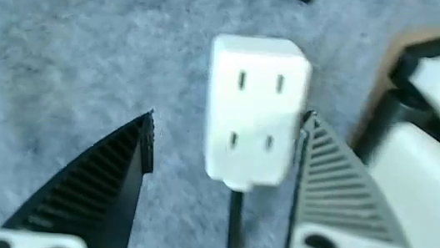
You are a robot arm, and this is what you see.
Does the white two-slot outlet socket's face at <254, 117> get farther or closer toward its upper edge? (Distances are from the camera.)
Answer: Closer.
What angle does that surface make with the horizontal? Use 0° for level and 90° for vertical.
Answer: 6 degrees.
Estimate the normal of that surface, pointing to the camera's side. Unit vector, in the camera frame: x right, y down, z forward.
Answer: [0.06, 0.51, -0.86]
